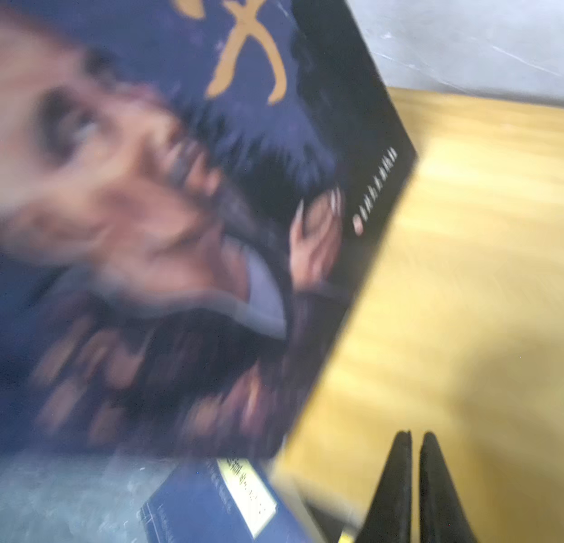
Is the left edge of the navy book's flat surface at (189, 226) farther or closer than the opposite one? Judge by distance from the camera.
closer
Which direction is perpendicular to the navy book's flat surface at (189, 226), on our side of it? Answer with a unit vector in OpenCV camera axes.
(0.54, 0.19, -0.82)
